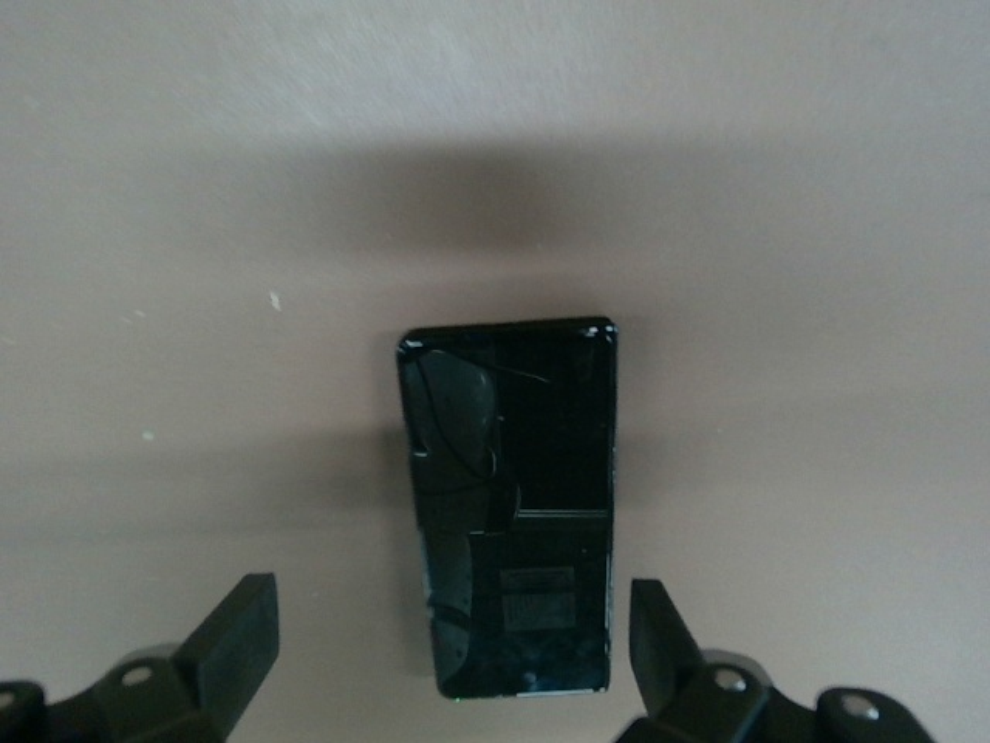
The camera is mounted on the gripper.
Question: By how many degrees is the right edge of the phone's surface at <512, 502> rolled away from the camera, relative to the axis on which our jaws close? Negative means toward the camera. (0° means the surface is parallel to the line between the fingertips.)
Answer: 0

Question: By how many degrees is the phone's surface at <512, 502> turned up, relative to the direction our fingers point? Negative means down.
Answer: -14

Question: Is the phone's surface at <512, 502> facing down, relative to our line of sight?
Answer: yep

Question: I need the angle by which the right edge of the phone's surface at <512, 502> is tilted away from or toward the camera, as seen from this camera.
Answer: away by 3°

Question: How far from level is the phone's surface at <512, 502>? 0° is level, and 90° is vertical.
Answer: 3°

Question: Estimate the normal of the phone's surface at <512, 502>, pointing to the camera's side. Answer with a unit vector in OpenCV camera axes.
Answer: x=0.01, y=0.34, z=-0.94

